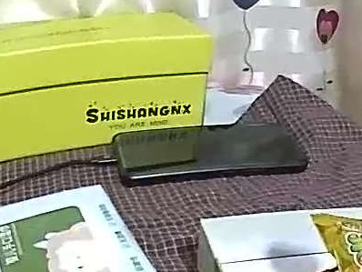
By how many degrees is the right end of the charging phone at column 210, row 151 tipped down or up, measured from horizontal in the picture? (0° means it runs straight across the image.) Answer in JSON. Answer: {"direction": "up", "degrees": 5}
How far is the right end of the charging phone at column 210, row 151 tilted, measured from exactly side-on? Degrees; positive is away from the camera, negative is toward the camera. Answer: 19
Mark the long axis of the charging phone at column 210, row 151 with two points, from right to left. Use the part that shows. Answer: column 307, row 145 and column 113, row 163
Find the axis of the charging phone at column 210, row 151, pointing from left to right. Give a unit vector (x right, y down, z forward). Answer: [0.96, -0.07, 0.28]
